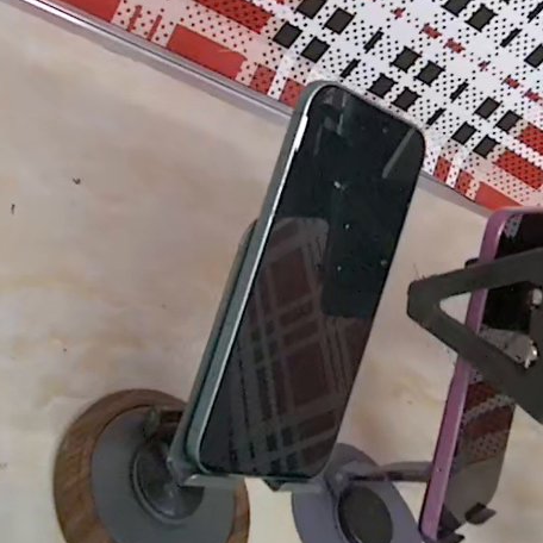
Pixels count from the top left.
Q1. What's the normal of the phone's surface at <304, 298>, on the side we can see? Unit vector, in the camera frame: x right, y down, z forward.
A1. x=0.58, y=0.25, z=-0.77

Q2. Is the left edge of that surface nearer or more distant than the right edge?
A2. nearer

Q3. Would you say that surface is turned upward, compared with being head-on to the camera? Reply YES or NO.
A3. NO

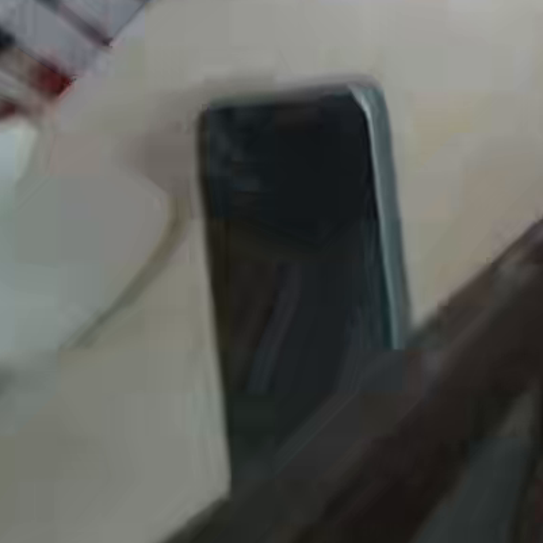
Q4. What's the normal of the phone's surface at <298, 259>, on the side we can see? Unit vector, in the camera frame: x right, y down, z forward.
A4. x=-0.69, y=0.36, z=-0.63

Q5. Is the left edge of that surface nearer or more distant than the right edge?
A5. more distant

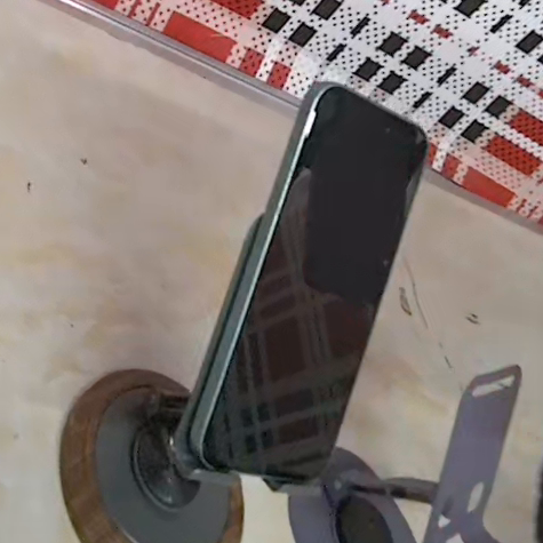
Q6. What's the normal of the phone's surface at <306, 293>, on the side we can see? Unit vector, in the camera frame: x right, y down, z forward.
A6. x=0.60, y=0.29, z=-0.75

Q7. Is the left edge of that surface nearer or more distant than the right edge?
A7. nearer

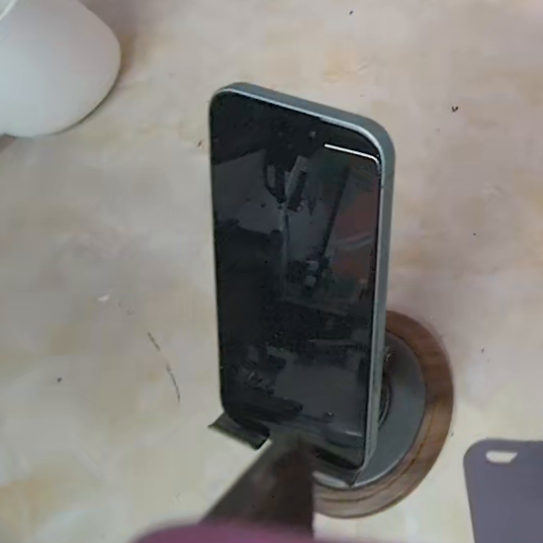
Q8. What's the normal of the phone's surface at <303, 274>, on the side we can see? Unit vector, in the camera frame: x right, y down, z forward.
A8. x=-0.58, y=0.48, z=-0.66

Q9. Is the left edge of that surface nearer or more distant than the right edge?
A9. more distant

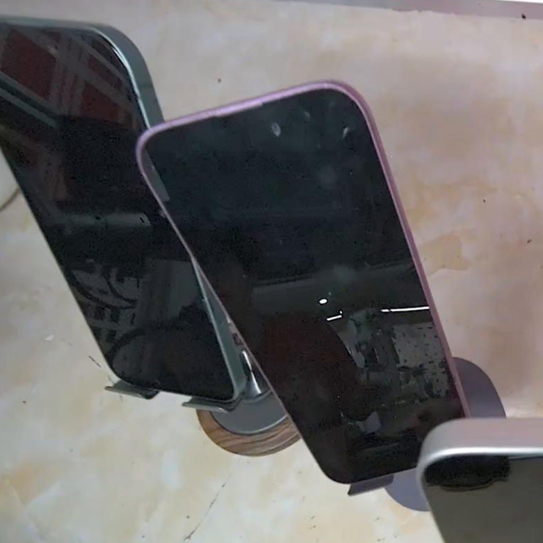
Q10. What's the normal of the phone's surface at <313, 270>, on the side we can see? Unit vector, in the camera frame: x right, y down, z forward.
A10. x=-0.28, y=0.41, z=-0.87

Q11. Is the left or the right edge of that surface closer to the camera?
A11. right

